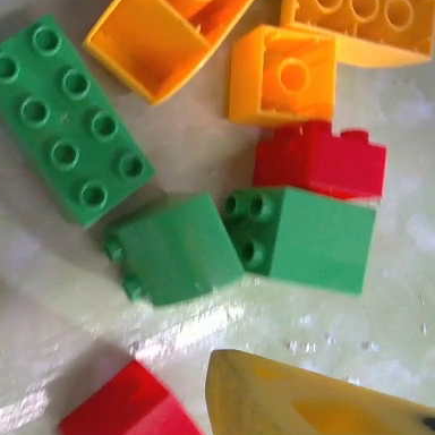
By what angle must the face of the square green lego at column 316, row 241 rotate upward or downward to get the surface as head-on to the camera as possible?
turn it up by 6°
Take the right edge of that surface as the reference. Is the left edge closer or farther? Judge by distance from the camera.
closer
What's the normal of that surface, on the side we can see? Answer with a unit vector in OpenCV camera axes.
x=0.50, y=0.04, z=-0.87
